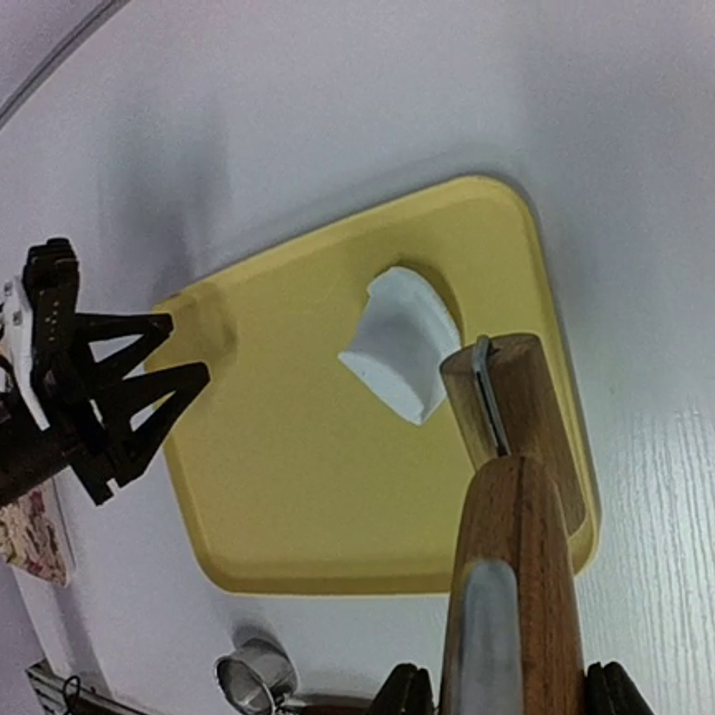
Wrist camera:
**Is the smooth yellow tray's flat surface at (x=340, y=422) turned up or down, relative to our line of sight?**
Down.

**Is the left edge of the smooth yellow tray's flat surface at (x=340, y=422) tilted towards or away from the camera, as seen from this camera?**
Away from the camera.

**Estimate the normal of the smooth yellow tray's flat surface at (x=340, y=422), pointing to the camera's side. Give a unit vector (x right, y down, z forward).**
[-0.53, 0.09, -0.84]

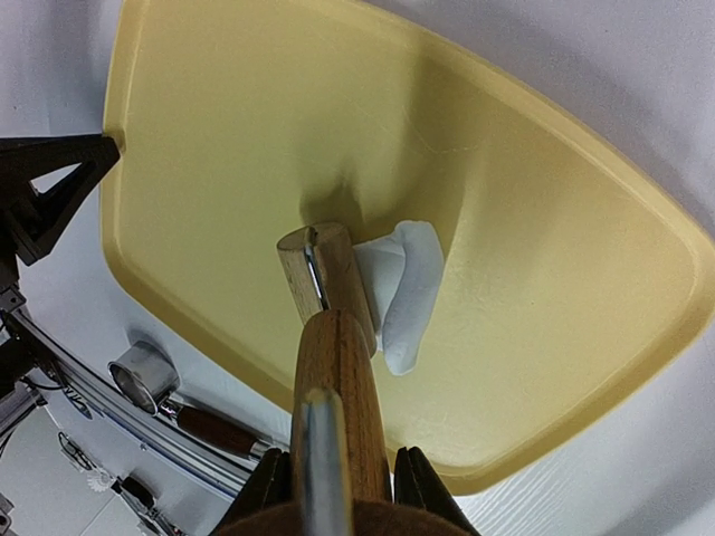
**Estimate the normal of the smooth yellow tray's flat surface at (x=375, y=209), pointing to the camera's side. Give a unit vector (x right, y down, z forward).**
[-0.36, 0.47, -0.81]

